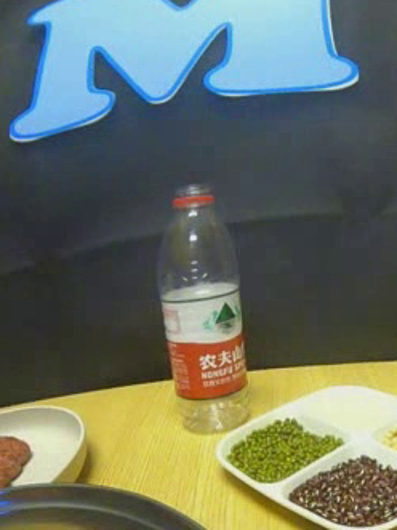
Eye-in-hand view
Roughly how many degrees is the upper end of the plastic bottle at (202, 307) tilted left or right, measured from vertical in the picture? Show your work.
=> Ends: upper (194, 184); lower (217, 431)
Result: 5 degrees left
